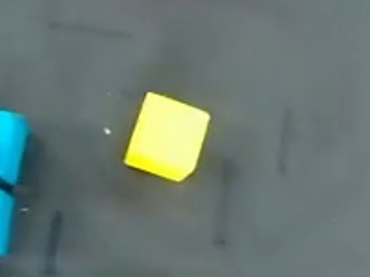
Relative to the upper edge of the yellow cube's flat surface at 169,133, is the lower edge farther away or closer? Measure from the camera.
Closer

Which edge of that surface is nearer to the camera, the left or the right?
The left edge

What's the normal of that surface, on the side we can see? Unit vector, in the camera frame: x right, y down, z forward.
[0.21, -0.26, -0.94]

